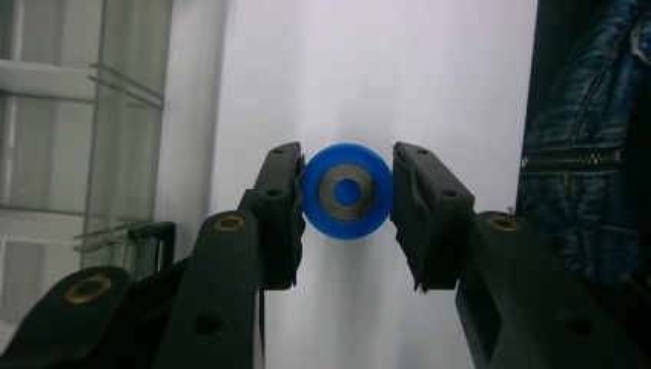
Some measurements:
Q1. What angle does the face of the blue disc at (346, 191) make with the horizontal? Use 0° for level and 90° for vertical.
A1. 5°

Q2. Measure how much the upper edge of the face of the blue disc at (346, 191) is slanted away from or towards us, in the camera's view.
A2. towards by 8°

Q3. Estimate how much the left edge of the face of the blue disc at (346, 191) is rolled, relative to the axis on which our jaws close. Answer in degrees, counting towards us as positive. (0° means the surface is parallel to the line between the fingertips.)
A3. 1

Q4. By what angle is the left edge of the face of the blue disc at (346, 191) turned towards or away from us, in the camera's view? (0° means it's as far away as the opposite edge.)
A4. towards by 4°

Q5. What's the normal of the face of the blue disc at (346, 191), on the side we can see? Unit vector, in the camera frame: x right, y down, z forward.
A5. x=0.01, y=0.11, z=-0.99

